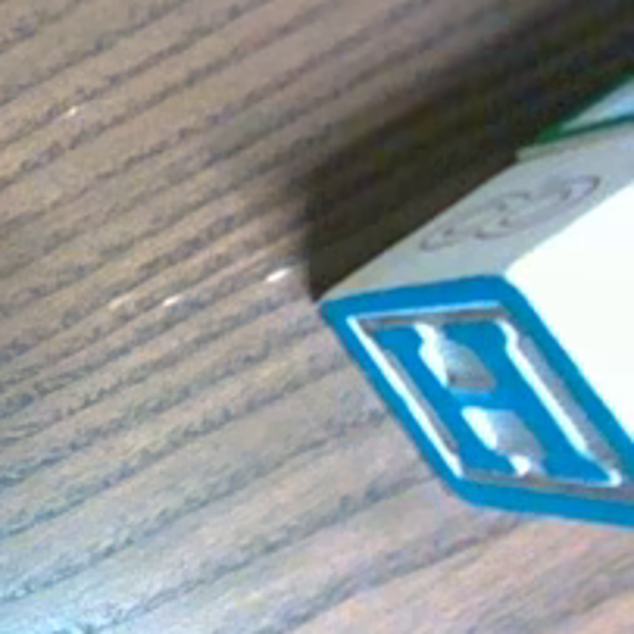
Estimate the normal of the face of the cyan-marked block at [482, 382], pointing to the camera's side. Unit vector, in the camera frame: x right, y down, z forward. x=-0.69, y=0.56, z=-0.47
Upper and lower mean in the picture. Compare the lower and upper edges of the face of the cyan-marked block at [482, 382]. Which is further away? the lower edge
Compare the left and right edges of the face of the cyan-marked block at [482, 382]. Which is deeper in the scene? the left edge
